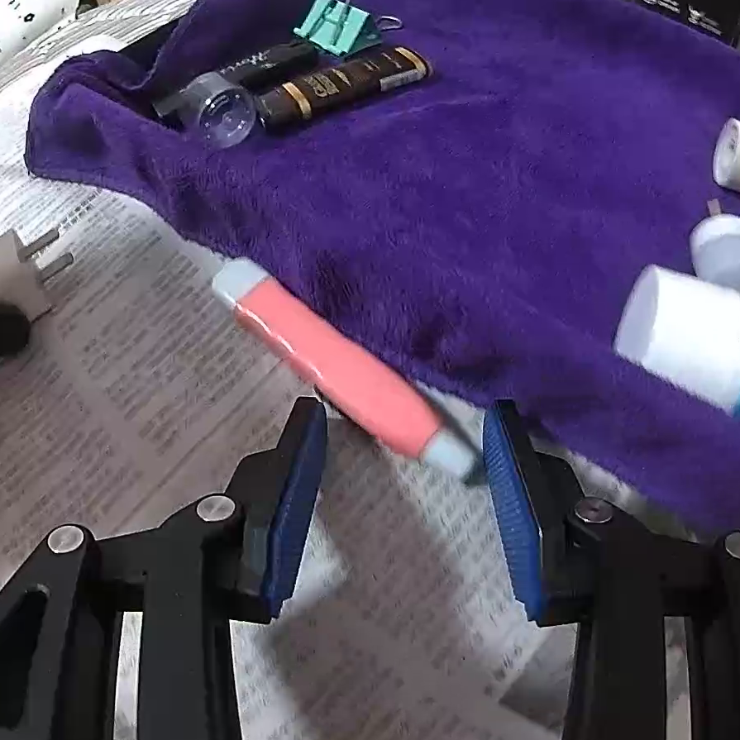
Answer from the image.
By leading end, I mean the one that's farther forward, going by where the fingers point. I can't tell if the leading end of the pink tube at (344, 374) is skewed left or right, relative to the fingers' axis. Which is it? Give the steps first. Ends: left (224, 267); right (470, 475)
Axis, right to left (right, down, forward): x=-0.73, y=-0.60, z=0.32
Fingers: x=0.06, y=-0.42, z=0.91
Result: Left
